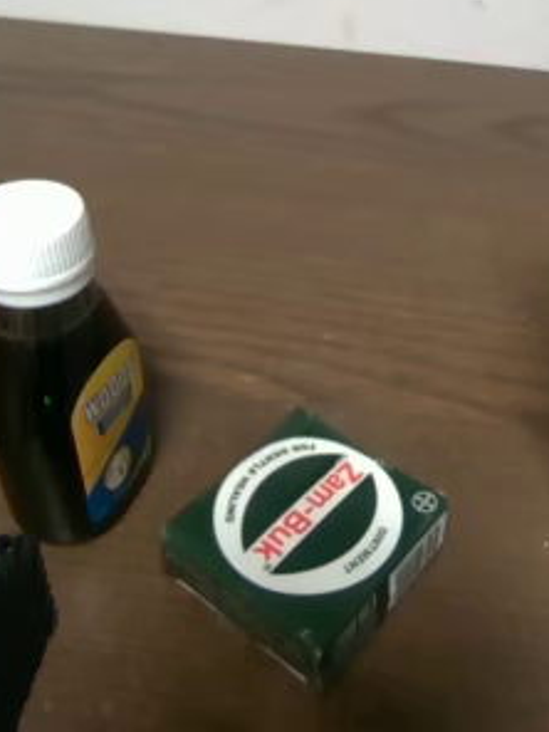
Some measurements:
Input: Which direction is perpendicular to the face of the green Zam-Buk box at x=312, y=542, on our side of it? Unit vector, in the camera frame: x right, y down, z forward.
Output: x=-0.01, y=-0.70, z=-0.71
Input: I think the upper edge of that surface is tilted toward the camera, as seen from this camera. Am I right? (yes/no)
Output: No
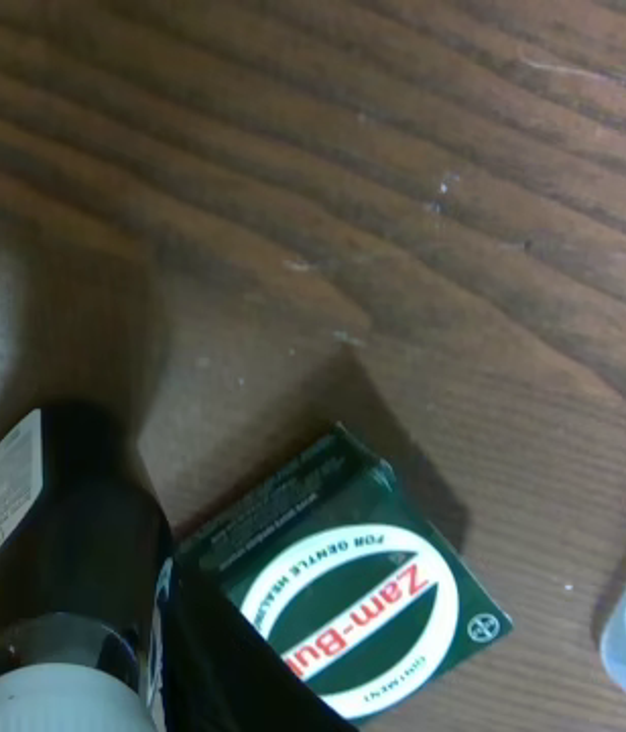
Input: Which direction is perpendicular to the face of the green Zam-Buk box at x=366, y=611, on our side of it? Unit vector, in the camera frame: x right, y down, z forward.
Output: x=0.41, y=0.27, z=-0.87
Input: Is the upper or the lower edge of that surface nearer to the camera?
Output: Upper
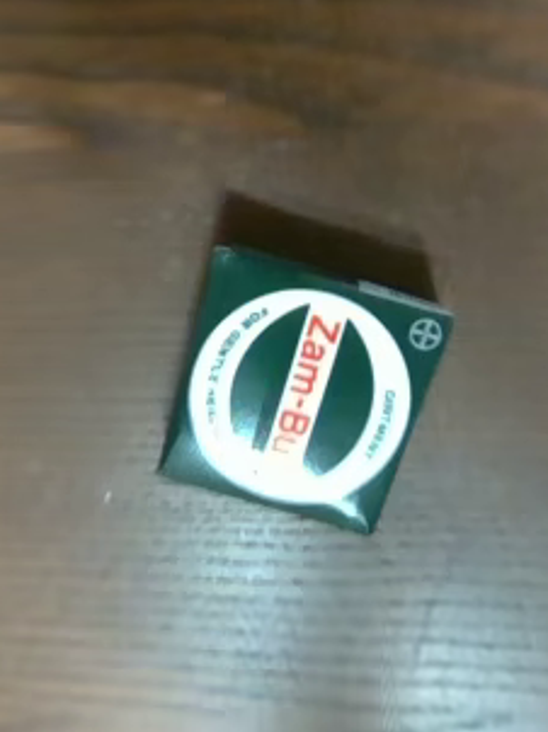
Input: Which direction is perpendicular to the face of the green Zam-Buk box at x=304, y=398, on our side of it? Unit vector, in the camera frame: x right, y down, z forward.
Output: x=-0.01, y=0.22, z=-0.98
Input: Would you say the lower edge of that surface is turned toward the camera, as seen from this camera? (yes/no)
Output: No
